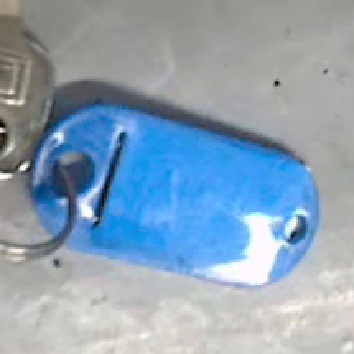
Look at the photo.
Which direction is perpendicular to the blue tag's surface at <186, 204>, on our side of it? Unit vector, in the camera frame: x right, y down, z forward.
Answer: x=0.28, y=0.27, z=-0.92
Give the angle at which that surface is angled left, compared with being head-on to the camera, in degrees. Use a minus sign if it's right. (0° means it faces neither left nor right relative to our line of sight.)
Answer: -17
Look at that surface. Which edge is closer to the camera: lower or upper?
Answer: upper
